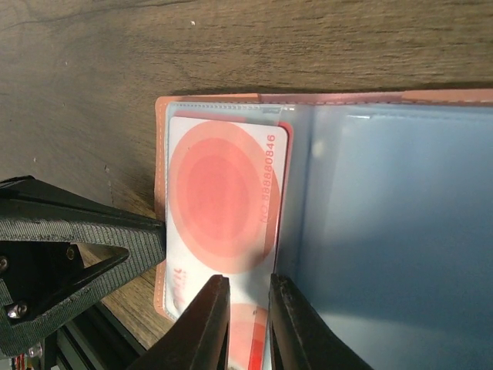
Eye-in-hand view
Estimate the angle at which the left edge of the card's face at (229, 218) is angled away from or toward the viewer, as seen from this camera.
44 deg away.
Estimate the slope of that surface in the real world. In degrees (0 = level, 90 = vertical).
1 deg.
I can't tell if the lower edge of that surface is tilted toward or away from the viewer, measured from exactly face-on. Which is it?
Away.
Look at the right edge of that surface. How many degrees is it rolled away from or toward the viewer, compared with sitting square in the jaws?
39 deg toward.
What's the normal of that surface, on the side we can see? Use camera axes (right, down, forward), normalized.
x=-0.64, y=0.09, z=-0.76
